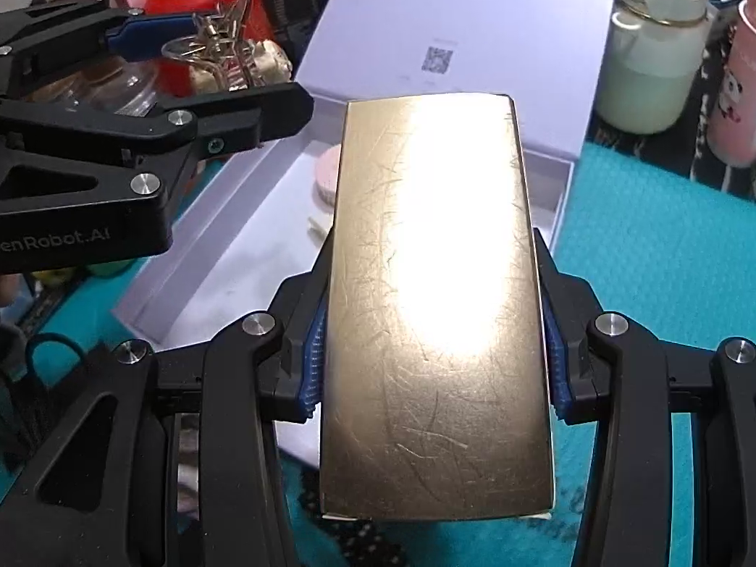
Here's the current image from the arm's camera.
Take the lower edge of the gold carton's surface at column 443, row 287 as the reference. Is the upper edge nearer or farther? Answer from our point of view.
Farther.

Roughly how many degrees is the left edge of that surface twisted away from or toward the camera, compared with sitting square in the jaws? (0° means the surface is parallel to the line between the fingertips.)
4 deg away.

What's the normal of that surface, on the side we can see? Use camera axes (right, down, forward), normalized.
[-0.17, -0.23, -0.96]

